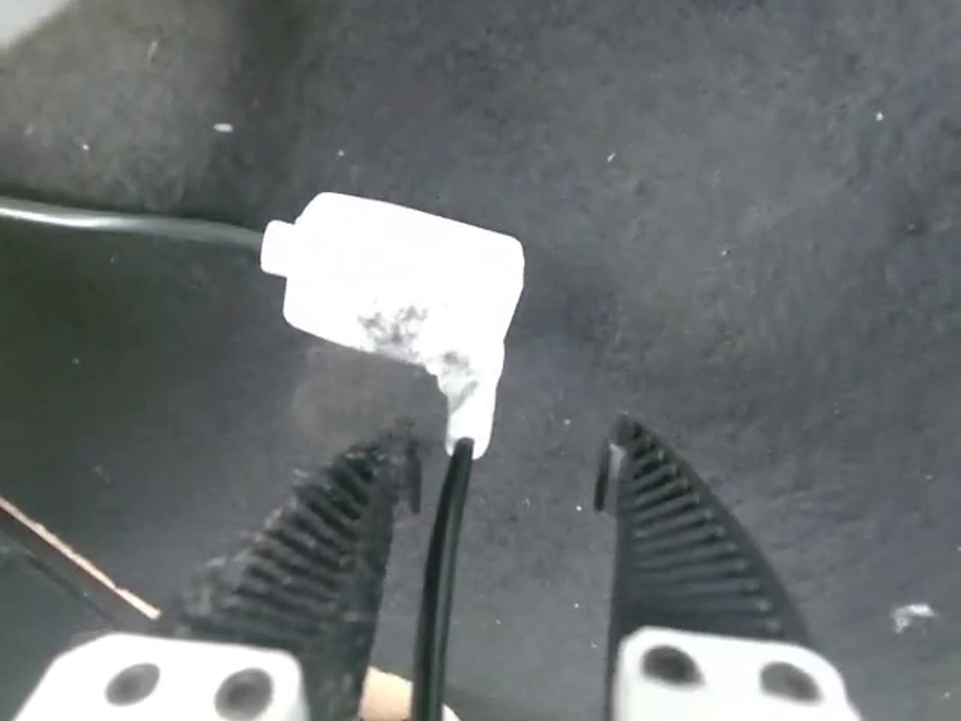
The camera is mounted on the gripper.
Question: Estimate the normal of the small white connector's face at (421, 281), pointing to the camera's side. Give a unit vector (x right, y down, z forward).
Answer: [-0.04, 0.21, -0.98]

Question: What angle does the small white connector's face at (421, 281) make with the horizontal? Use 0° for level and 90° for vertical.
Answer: 19°.

